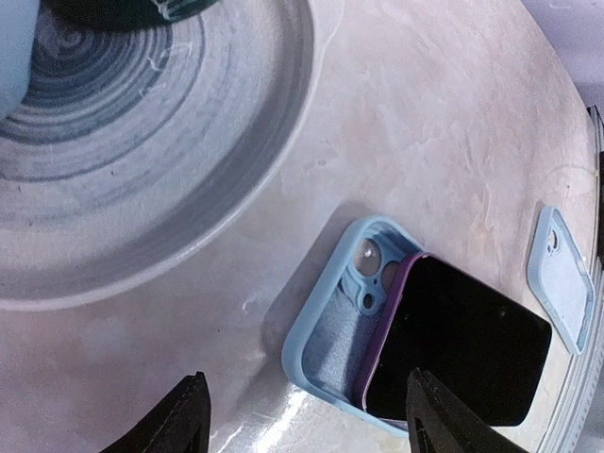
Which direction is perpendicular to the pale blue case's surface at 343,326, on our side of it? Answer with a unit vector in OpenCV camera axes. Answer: (0.40, -0.15, -0.90)
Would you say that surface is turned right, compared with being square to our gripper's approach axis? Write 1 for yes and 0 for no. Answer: 1
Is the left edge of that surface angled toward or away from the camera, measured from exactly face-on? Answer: toward
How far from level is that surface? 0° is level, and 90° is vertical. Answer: 2°
